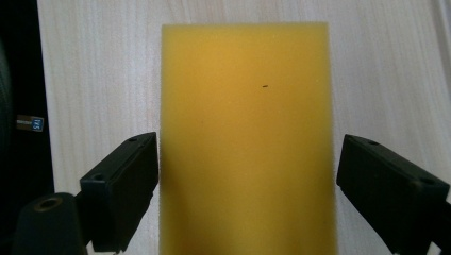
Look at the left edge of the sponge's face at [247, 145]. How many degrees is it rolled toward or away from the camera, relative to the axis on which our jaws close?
away by 2°
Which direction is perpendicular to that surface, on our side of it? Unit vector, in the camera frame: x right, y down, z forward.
[-0.03, -0.06, -1.00]
